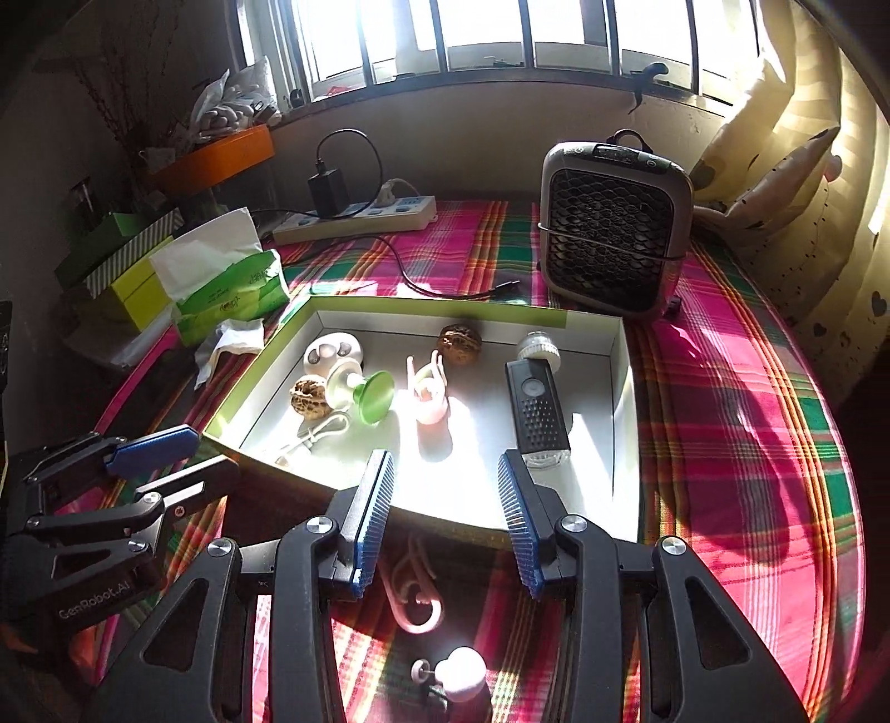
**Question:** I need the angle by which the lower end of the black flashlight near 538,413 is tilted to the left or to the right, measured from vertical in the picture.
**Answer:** 9° right.

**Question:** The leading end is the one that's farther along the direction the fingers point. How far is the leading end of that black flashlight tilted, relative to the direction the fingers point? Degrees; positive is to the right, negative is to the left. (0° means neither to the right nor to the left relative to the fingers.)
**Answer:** 3

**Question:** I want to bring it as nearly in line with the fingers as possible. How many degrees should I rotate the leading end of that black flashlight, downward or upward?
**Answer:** Turn it 33° down.

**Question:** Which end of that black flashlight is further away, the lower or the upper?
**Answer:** Upper.

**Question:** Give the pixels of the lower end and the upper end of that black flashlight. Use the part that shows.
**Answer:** 546,468 and 528,357

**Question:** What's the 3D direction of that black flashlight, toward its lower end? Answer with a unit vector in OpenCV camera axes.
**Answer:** (-0.03, 0.71, -0.70)

